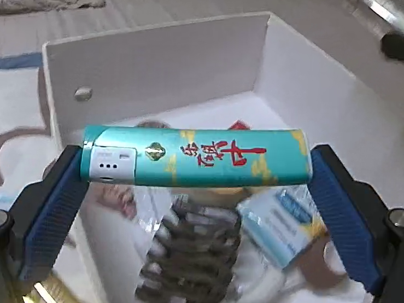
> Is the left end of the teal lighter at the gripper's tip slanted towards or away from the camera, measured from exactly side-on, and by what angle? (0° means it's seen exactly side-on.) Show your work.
Ends: left (81,154); right (311,156)
Axis, right to left (right, down, forward): (-1.00, -0.01, -0.05)
Result: 2° towards the camera
